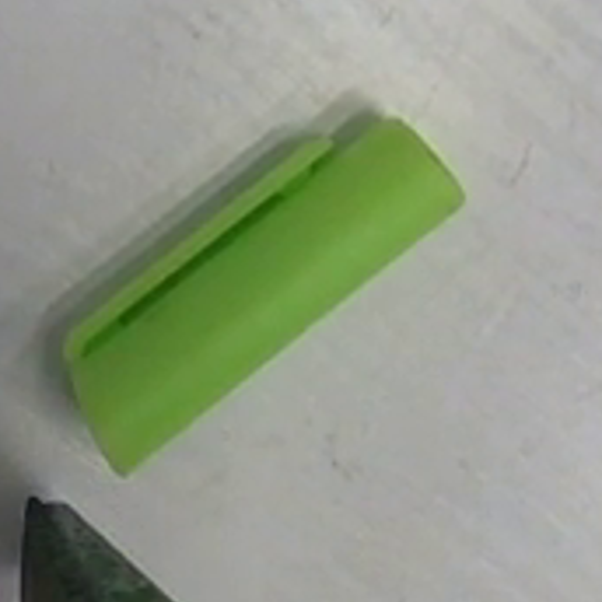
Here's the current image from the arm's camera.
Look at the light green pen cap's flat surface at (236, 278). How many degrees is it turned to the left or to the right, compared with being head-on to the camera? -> 5° left
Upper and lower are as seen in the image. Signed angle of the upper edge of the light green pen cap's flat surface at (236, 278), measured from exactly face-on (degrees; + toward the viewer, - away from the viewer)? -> -4
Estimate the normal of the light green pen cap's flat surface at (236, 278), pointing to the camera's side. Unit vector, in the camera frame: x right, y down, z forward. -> x=-0.04, y=-0.06, z=-1.00
